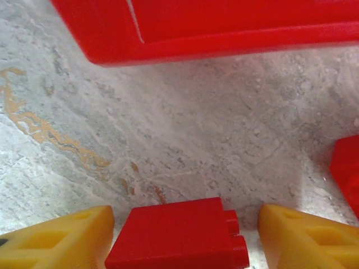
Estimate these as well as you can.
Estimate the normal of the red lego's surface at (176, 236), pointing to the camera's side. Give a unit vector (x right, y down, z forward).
[-0.16, -0.97, -0.20]
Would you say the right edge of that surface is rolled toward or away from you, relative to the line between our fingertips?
Toward
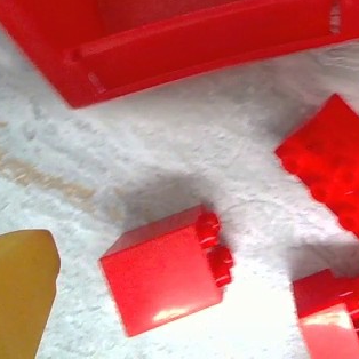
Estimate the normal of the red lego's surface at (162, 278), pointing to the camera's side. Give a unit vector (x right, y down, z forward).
[-0.17, 0.20, -0.96]
